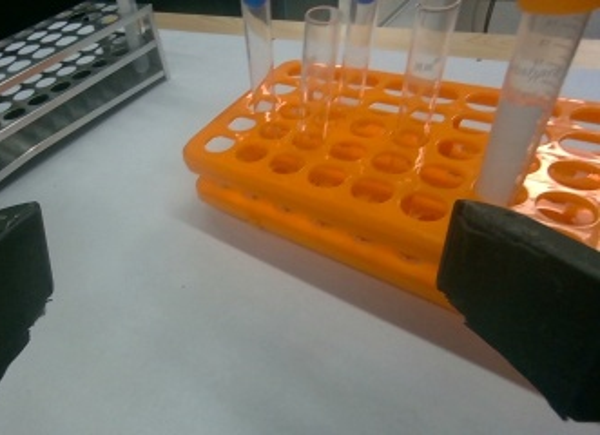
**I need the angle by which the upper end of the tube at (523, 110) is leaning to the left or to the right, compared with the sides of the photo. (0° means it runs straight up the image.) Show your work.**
Ends: upper (563, 0); lower (491, 203)
Result: 20 deg to the right.

